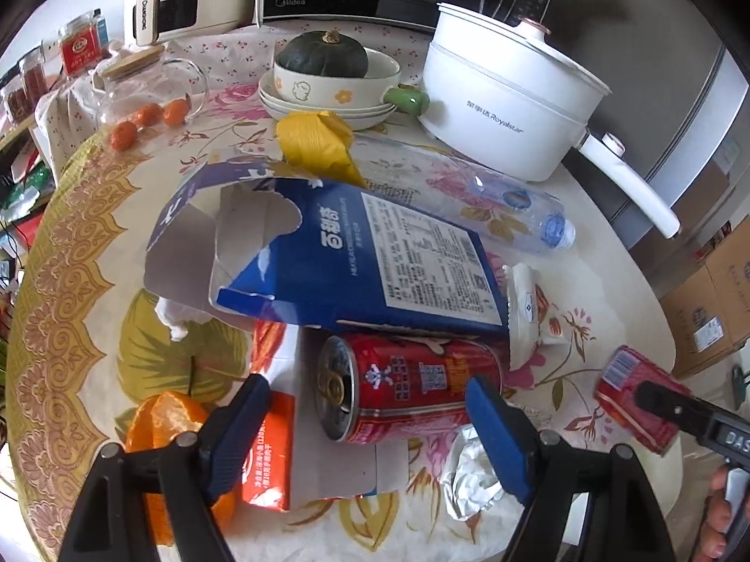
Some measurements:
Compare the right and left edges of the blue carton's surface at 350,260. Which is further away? right
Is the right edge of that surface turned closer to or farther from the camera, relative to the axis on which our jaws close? farther
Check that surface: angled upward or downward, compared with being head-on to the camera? up
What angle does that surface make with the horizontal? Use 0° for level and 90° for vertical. 21 deg
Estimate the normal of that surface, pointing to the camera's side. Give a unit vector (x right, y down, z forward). x=0.51, y=-0.52, z=-0.68
